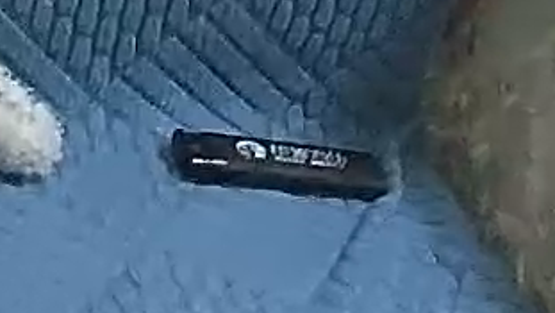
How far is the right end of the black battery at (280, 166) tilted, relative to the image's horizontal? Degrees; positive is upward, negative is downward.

-7

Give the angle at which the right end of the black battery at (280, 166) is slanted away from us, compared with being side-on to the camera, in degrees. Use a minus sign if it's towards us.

24

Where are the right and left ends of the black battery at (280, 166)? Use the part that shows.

(395, 181) and (164, 153)

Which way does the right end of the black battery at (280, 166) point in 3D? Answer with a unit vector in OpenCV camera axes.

x=0.91, y=0.11, z=0.40

